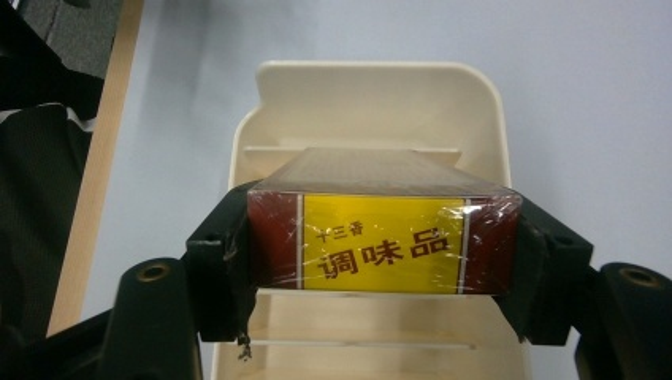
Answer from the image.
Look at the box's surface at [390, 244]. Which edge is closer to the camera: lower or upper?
Upper.
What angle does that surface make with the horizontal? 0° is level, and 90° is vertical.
22 degrees.
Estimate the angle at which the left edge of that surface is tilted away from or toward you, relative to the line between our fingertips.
0 degrees.
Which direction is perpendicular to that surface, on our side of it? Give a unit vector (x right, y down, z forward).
[0.00, 0.14, -0.99]
